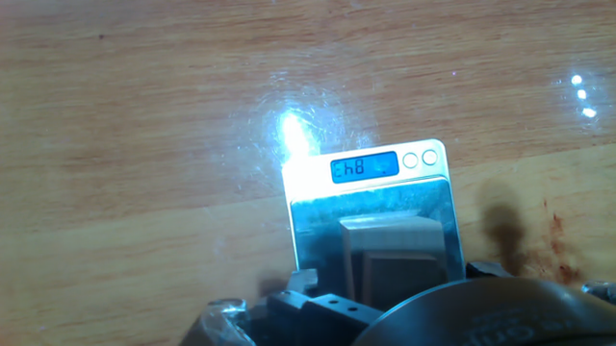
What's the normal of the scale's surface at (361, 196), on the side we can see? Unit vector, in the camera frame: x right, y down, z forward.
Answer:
[-0.03, -0.12, -0.99]
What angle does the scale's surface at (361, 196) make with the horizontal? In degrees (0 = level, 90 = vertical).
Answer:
5°
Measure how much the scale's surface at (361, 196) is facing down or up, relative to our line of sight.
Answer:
4° up
